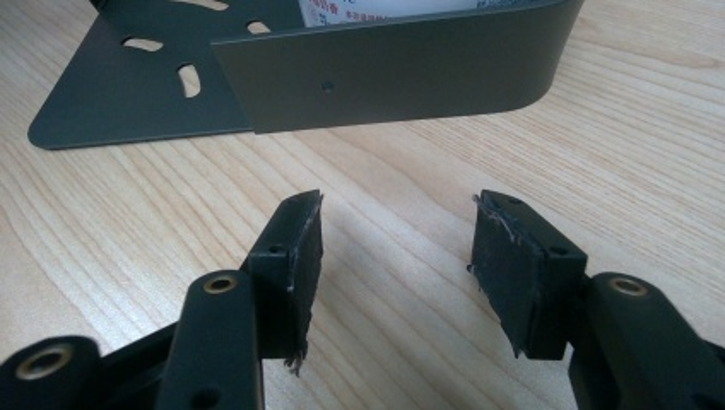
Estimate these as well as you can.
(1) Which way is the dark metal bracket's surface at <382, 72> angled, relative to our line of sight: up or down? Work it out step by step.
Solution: Normal (right, down, forward): [0.02, 0.86, -0.51]
Result: Down.
